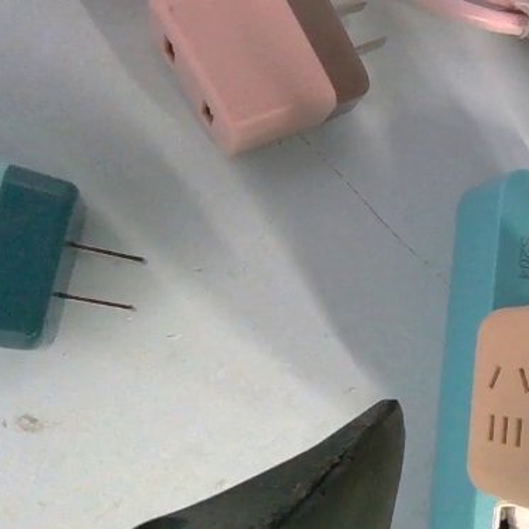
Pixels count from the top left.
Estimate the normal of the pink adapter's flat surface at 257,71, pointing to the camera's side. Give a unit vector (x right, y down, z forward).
x=0.09, y=-0.07, z=-0.99
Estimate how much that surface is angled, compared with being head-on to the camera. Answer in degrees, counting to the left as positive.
-6
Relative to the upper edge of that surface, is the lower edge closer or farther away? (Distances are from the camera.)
closer
